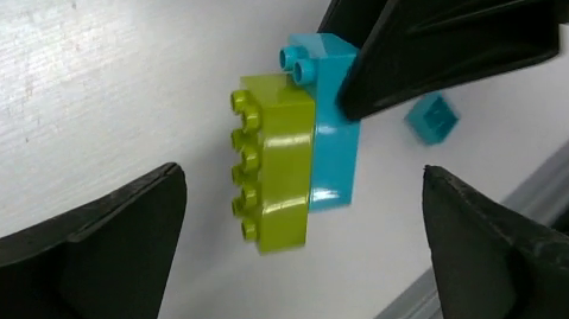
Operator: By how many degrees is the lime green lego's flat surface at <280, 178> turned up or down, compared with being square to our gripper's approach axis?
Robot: Up by 28 deg.
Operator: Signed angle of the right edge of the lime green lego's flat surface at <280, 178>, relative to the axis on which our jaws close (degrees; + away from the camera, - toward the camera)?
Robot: 21
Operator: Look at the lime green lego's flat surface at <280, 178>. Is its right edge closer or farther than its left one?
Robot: Farther.
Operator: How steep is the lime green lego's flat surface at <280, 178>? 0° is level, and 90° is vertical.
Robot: 27 deg.
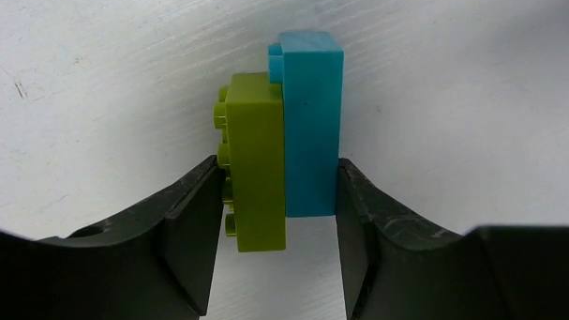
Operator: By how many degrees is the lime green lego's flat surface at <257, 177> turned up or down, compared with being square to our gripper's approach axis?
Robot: Up by 27 deg.
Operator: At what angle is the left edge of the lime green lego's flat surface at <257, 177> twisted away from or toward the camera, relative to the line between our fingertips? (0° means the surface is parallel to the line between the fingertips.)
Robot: Toward by 5 deg.
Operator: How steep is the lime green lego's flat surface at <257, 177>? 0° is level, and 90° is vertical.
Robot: 1 deg.
